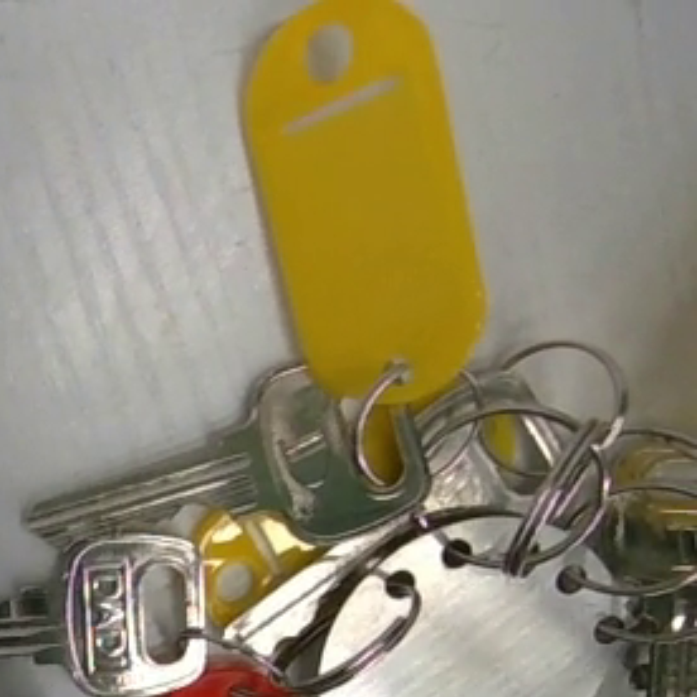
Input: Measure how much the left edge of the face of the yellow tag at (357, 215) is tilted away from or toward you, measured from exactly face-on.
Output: Toward by 18°
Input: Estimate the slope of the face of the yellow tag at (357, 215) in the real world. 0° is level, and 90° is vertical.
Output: 4°
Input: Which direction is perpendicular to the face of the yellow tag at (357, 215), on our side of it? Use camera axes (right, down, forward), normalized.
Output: [0.30, 0.05, -0.95]
